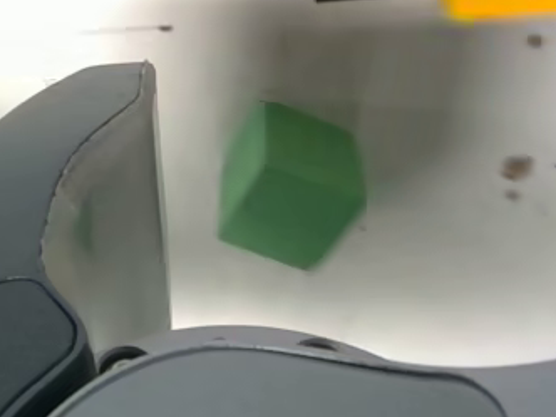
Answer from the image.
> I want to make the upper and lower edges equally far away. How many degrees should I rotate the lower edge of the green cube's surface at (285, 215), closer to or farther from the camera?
turn it closer to the camera by 42 deg
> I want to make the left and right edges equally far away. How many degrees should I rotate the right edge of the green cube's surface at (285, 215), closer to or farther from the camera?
turn it closer to the camera by 1 deg
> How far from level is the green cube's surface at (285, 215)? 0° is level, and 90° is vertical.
2 deg
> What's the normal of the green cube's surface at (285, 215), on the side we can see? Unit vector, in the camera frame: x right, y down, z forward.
x=0.01, y=0.66, z=-0.75
